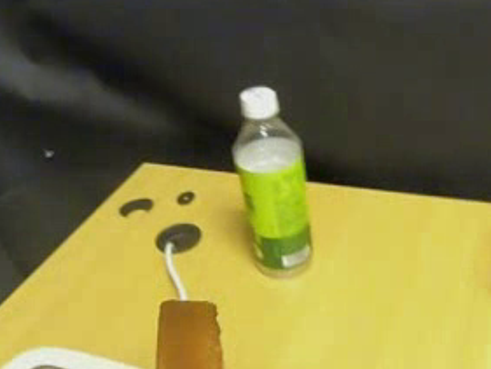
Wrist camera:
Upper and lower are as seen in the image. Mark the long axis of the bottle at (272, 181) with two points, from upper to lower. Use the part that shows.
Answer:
(257, 86) and (286, 276)
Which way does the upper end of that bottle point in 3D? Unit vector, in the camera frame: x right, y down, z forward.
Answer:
[-0.14, -0.92, -0.37]
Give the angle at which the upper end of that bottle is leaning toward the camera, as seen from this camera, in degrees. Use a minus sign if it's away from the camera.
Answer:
23
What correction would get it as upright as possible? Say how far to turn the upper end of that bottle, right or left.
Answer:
turn it 2 degrees left
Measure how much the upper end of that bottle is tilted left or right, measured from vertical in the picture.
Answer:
9 degrees left
